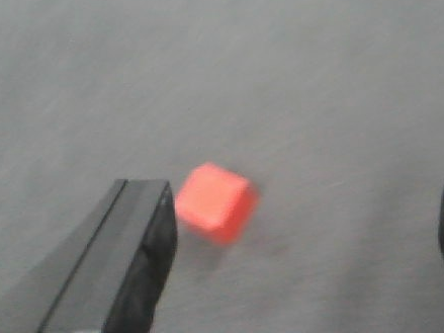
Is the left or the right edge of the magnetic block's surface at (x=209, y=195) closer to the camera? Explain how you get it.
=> Normal (right, down, forward): [-0.25, -0.45, -0.86]
Result: right
